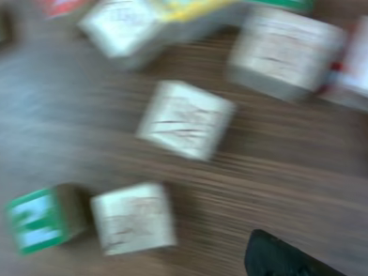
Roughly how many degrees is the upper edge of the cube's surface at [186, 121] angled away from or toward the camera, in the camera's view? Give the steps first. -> Normal (right, down, forward): [-0.02, -0.01, -1.00]
Result: 4° away
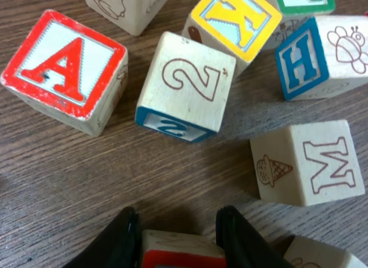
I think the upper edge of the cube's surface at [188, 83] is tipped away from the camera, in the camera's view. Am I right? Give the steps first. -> Normal (right, down, forward): [0.24, -0.16, -0.96]
Result: yes
